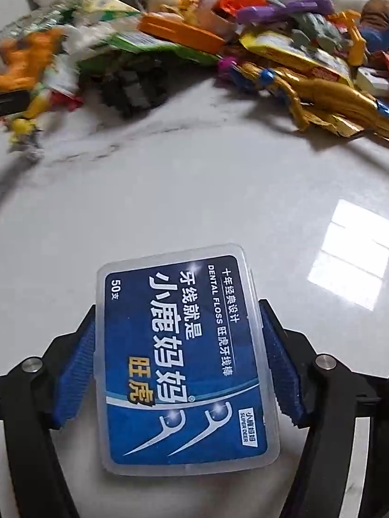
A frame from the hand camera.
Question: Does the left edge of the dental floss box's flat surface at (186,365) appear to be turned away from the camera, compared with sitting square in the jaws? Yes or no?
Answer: yes

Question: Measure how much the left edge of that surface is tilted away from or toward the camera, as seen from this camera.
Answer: away by 9 degrees

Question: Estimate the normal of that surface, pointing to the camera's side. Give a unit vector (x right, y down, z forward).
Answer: x=-0.14, y=-0.47, z=-0.87

